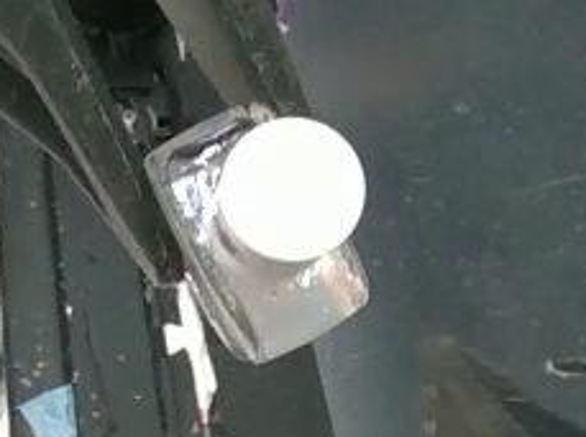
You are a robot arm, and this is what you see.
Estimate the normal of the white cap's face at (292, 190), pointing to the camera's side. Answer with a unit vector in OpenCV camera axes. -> [0.09, -0.09, -0.99]
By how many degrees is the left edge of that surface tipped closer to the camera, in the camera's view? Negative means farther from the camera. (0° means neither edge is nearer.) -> 5
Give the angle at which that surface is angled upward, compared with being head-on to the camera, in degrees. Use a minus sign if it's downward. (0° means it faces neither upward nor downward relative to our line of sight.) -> 7
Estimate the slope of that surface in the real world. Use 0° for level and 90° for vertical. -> 27 degrees.
